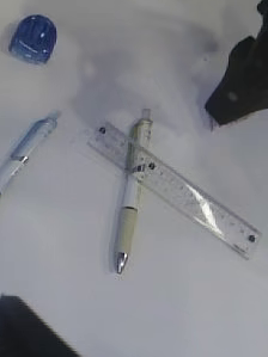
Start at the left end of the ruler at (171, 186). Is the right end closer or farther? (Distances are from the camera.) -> farther
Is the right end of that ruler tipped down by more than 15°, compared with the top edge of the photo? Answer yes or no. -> yes
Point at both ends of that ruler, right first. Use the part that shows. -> (258, 246) and (92, 132)
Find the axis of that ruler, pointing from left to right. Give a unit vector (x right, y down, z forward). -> x=0.78, y=0.59, z=0.21
